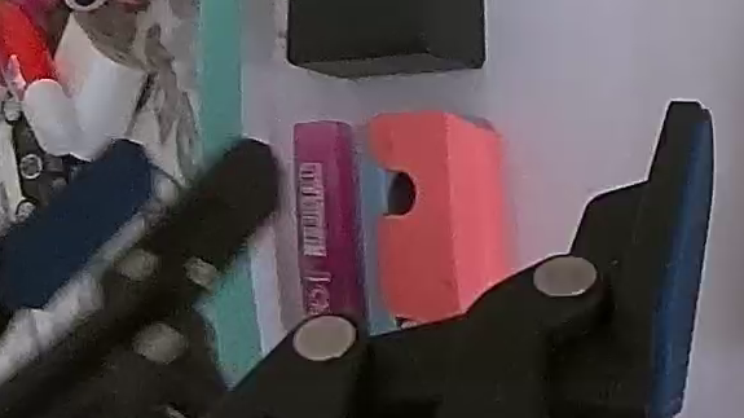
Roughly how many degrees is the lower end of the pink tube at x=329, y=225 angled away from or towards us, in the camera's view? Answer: towards us by 3 deg
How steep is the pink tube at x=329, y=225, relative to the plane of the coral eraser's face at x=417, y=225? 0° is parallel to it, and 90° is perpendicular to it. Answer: 2 deg
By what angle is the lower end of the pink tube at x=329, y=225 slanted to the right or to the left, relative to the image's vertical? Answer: to the right by 3 deg
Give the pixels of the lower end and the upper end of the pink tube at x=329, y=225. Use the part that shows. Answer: x=337, y=329 and x=326, y=120
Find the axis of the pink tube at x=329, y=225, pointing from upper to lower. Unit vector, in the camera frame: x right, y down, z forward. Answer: (0.02, 1.00, -0.06)
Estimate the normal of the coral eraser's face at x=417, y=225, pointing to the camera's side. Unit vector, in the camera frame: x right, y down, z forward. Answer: (-0.61, 0.00, -0.79)
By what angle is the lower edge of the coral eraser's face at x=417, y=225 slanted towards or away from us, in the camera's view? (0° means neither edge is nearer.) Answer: away from us by 1 deg
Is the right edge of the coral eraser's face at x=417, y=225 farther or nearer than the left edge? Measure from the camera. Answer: nearer
